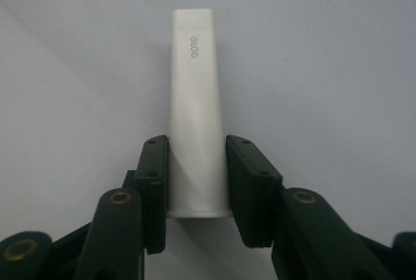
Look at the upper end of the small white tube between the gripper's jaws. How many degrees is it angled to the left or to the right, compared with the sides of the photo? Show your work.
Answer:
Ends: upper (x=190, y=9); lower (x=199, y=217)
Result: 3° left
